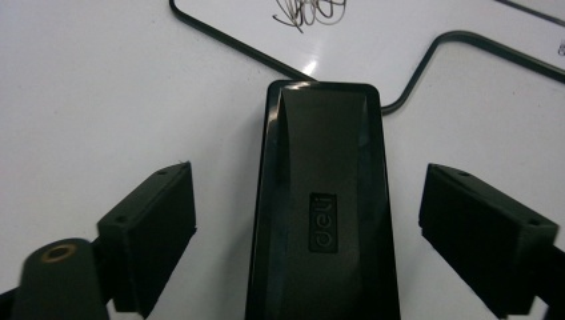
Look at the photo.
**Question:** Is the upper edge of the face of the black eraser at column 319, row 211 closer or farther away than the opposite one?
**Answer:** farther away

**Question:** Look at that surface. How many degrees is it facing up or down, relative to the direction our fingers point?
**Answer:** 42 degrees up

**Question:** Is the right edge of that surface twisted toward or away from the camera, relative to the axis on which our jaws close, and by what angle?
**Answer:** 1 degree away from the camera

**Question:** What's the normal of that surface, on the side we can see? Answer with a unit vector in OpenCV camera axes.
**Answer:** x=0.01, y=-0.42, z=-0.91

